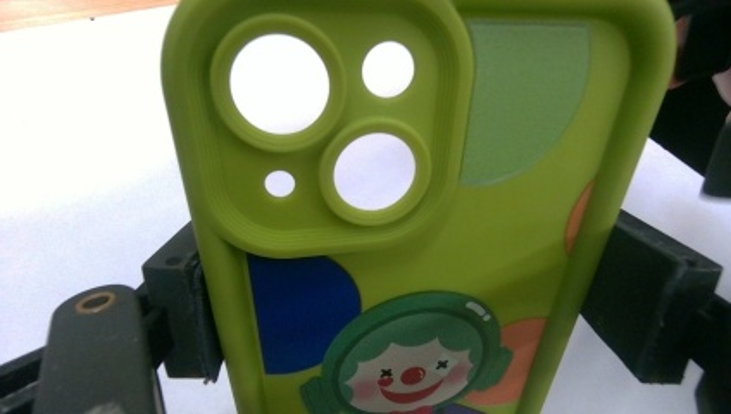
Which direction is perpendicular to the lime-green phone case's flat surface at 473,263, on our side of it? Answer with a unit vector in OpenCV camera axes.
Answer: [0.15, 0.45, -0.88]
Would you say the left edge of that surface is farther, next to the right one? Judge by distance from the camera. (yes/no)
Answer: no
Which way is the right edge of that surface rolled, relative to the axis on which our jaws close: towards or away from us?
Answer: away
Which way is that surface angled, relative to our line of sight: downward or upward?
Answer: down
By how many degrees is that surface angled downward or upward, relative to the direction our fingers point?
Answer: down by 10°
